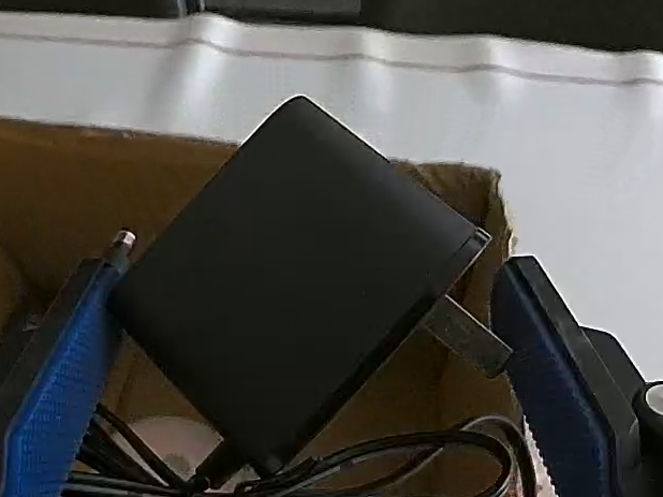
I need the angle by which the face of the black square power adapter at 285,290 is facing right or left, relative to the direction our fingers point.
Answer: 13° left
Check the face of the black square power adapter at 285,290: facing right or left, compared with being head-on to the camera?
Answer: Left
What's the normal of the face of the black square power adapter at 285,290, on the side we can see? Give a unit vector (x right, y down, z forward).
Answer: [-0.14, -0.14, -0.98]
